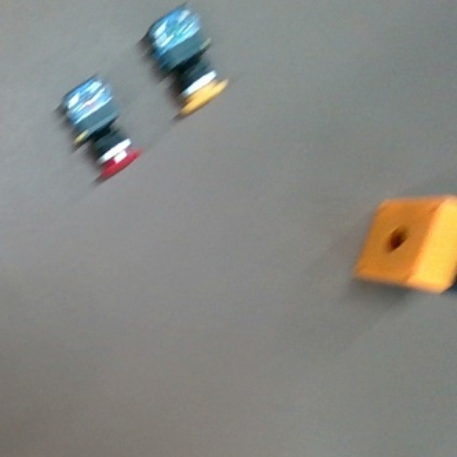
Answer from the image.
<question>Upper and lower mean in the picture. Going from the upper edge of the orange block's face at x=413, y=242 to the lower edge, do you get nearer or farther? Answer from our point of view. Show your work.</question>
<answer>Normal (right, down, forward): [-0.88, -0.27, -0.39]
Result: Nearer</answer>
